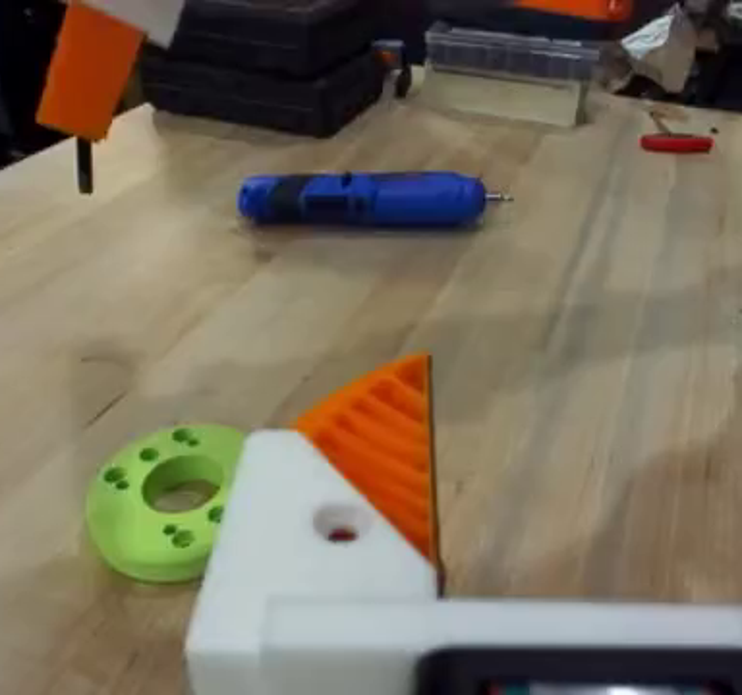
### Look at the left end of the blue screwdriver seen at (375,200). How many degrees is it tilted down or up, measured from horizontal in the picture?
1° down

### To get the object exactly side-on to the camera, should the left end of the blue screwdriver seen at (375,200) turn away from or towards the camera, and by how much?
turn it 4° towards the camera

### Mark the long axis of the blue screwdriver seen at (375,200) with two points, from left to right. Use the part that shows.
(238,202) and (509,198)

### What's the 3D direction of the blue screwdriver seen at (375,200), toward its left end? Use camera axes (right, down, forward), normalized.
x=-1.00, y=0.02, z=0.08

